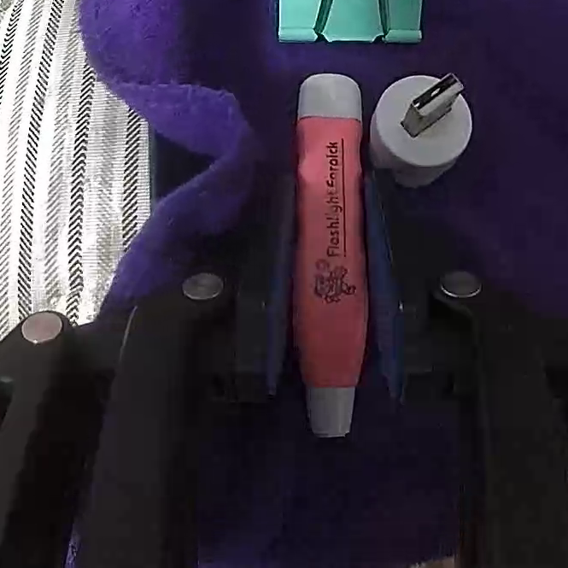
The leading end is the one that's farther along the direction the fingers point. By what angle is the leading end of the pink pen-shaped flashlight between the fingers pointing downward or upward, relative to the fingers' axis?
47 deg up
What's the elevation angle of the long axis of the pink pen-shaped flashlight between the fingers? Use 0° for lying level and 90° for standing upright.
1 deg
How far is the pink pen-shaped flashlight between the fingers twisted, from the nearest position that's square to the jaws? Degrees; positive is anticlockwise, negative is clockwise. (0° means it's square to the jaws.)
-1
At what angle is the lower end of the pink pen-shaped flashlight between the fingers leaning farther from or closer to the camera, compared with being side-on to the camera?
6 deg closer
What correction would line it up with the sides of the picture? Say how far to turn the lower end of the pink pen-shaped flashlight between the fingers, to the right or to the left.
0 deg
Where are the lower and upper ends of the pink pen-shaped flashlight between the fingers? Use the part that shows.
(328, 436) and (331, 73)
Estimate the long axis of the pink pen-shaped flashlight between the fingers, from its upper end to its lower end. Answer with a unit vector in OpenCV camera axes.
(-0.03, 1.00, -0.04)
